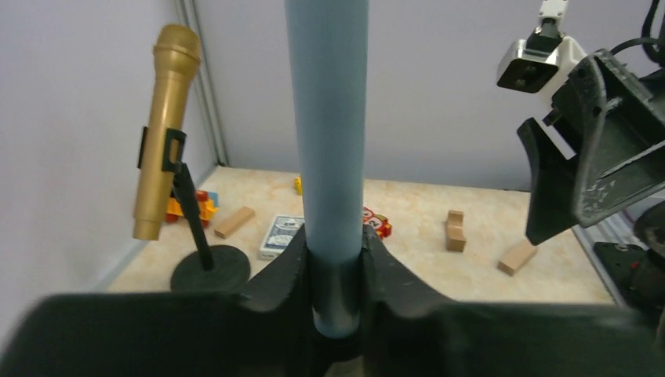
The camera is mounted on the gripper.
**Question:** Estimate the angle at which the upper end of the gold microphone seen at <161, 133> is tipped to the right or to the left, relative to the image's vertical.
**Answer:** 10 deg to the right.

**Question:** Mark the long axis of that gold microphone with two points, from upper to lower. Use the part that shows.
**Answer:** <180, 25> and <142, 239>

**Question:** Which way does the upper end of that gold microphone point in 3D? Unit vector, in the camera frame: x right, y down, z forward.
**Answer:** (0.14, -0.99, 0.05)

